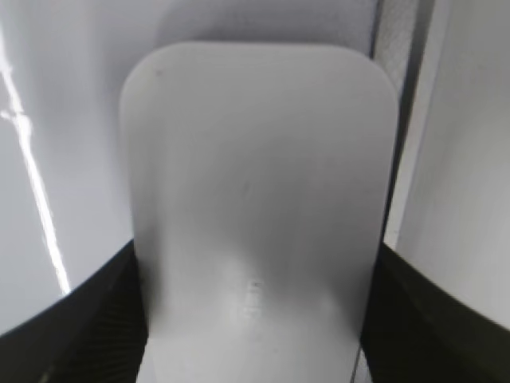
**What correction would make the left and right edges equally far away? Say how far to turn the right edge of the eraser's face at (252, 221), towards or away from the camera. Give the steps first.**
Normal (right, down, forward): x=-0.02, y=0.35, z=-0.94
Result: Turn it away from the camera by 2 deg.

